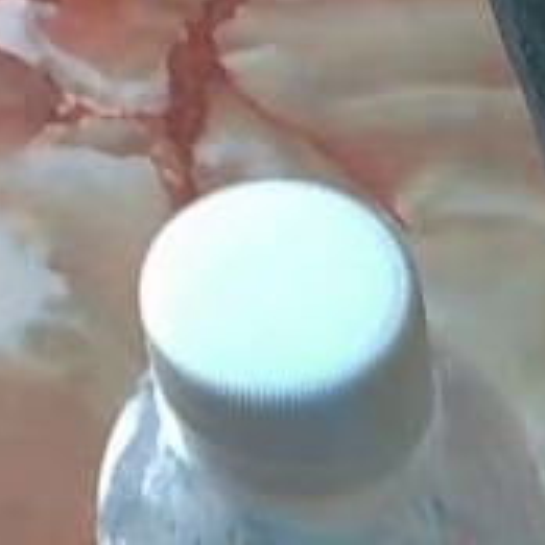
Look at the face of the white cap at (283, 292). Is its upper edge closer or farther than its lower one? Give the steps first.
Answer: Normal (right, down, forward): (-0.12, -0.60, -0.79)
Result: Farther
